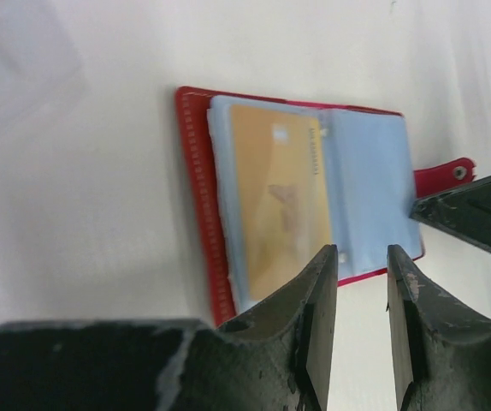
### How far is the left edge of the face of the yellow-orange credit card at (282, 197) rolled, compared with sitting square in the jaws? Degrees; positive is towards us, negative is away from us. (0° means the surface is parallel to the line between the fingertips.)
49

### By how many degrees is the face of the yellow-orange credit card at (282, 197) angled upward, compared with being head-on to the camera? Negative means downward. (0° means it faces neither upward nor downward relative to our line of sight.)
6

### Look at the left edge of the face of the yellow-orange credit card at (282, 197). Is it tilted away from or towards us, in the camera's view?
towards

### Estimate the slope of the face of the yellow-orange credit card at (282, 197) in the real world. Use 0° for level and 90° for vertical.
1°

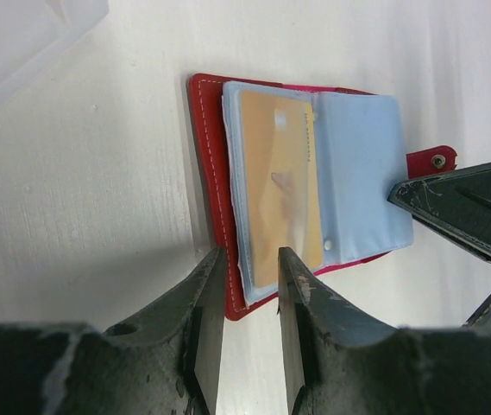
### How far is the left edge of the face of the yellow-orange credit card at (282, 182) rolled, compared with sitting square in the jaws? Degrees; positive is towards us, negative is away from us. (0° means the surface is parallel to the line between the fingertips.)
42

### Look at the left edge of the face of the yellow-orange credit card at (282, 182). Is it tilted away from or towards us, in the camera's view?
towards

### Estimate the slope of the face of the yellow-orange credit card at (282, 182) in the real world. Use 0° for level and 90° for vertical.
2°

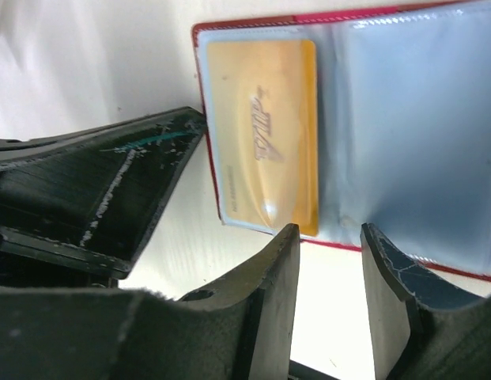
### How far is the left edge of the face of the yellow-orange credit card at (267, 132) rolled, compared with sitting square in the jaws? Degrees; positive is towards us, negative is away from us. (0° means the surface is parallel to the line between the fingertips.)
-26

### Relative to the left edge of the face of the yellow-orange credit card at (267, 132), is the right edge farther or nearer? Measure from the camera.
nearer

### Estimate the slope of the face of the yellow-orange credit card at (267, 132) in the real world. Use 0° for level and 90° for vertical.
1°

